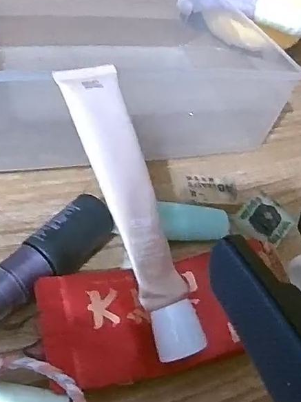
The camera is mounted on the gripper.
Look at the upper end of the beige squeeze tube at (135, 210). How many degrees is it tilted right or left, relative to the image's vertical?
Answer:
19 deg left
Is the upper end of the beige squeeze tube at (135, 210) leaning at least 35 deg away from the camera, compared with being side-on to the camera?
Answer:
no
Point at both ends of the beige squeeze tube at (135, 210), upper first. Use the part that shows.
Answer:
(81, 61) and (182, 358)
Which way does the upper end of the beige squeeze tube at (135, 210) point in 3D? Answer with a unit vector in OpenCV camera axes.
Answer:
(-0.33, -0.91, 0.23)
